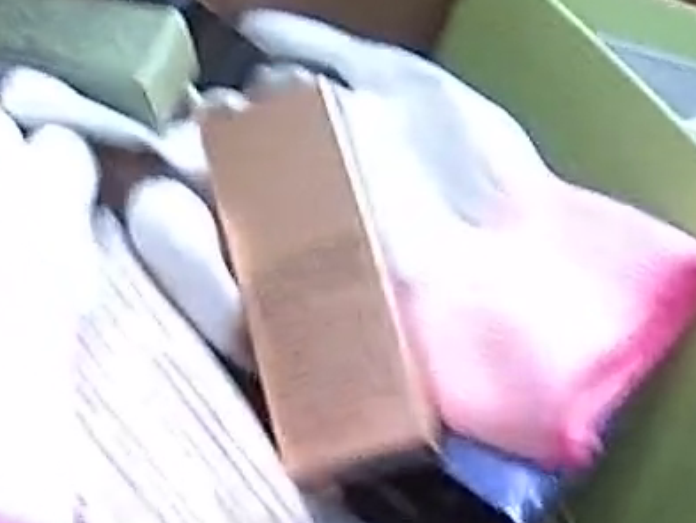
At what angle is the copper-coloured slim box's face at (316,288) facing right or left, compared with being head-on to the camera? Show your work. Normal (right, down, forward): (-0.18, -0.22, -0.96)
Result: 12 degrees left
